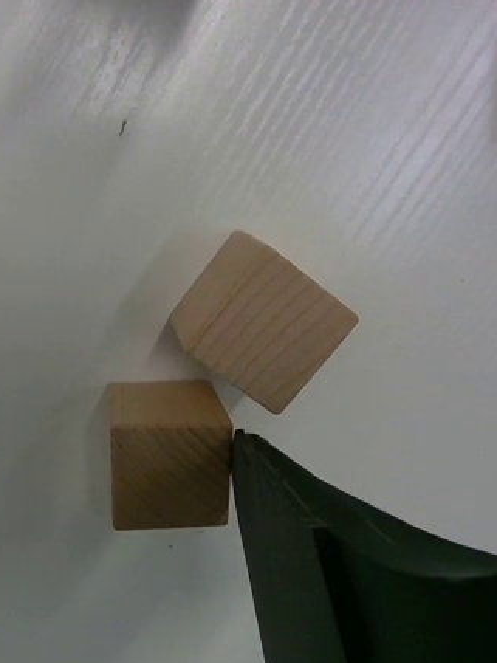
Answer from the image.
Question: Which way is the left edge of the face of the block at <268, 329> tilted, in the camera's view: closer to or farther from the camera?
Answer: closer

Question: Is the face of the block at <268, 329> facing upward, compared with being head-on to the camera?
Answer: no

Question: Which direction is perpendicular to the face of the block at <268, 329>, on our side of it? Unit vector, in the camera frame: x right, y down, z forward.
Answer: (0.19, 0.24, -0.95)

